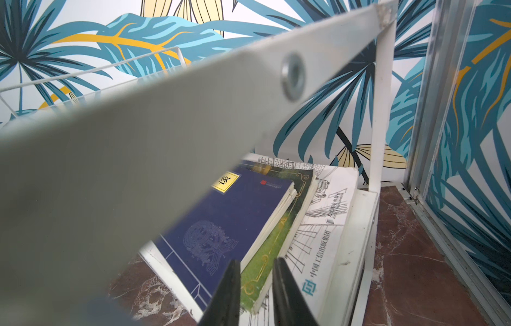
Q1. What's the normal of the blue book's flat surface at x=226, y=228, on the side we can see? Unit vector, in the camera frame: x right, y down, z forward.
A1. [-0.28, -0.76, -0.59]

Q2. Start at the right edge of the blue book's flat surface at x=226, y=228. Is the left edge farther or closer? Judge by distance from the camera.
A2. Farther.

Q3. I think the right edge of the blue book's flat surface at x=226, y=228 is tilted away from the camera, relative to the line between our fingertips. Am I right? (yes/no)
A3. No.

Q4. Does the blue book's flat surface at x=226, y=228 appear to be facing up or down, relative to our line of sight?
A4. Up.

